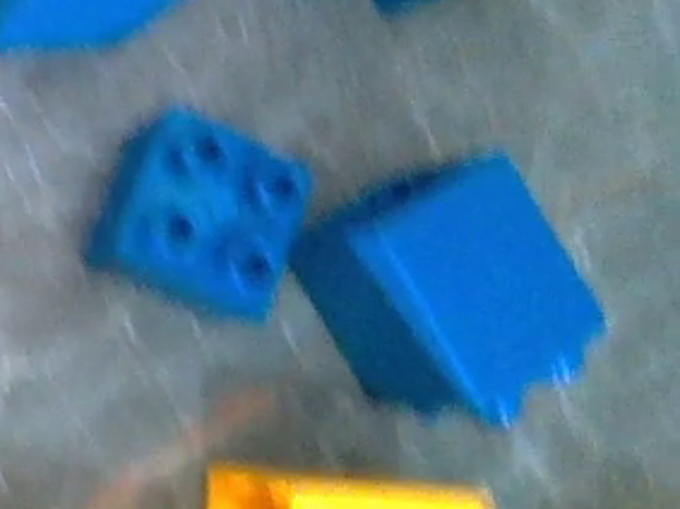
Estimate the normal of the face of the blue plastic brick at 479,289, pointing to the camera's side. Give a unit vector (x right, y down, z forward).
x=0.55, y=-0.10, z=-0.83
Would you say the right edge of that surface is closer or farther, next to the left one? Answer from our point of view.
farther
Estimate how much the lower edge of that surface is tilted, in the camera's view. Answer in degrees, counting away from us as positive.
-5
